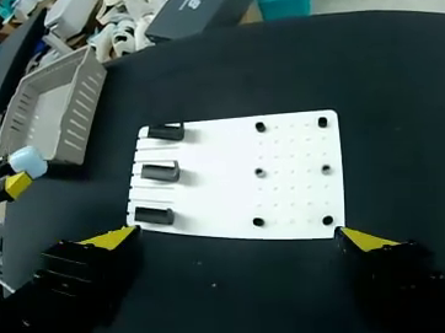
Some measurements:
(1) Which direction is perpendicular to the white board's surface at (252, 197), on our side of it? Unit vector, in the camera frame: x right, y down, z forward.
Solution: x=-0.34, y=-0.26, z=-0.90
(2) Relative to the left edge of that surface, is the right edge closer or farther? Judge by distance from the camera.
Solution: Closer.
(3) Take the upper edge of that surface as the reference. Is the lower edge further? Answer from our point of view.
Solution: No.
